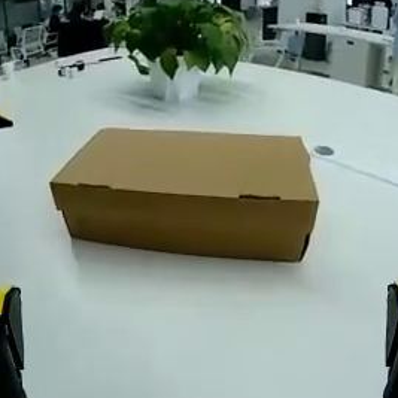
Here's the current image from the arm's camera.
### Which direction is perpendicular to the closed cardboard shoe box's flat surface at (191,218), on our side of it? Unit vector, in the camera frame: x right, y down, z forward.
(-0.16, 0.61, -0.77)

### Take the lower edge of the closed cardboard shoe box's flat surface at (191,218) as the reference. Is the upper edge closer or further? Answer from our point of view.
closer

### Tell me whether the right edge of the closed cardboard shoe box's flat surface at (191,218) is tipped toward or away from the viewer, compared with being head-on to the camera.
toward

